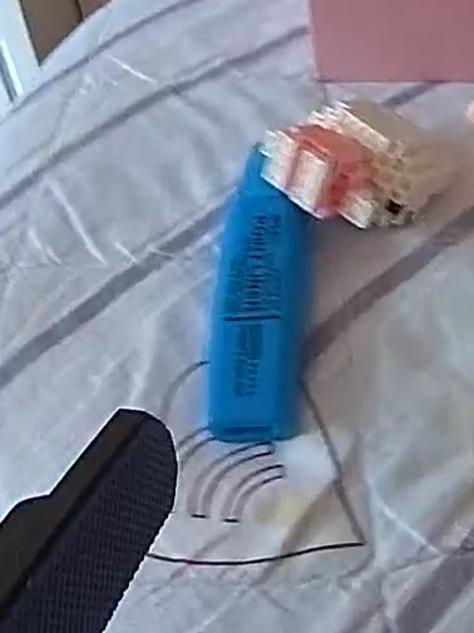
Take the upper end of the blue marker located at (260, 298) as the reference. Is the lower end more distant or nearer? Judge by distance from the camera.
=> nearer
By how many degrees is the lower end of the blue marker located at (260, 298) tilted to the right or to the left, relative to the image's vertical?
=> 4° to the left
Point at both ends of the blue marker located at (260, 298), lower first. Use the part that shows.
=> (253, 445) and (272, 151)
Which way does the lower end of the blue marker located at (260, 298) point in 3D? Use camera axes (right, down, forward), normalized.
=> (-0.08, 0.80, -0.59)
